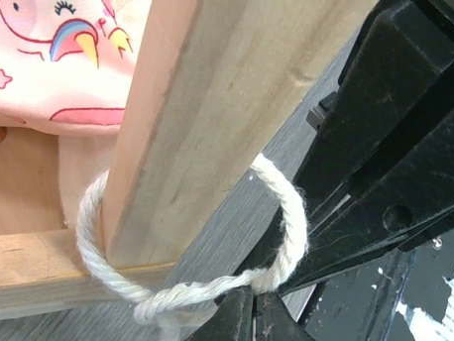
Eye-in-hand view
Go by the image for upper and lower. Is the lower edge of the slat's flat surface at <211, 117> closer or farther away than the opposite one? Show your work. Normal (right, down, forward): x=0.24, y=0.86, z=-0.45
Result: farther away
